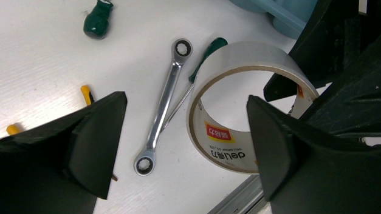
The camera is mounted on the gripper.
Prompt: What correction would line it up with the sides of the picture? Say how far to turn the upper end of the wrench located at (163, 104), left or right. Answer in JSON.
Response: {"turn": "left", "degrees": 18}

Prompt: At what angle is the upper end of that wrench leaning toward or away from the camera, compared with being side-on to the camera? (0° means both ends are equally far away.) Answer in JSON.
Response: {"direction": "away", "degrees": 3}

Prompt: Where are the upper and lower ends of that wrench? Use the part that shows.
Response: (184, 39) and (141, 175)

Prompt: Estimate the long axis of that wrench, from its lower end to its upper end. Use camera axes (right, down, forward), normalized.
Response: (0.28, -0.96, 0.06)

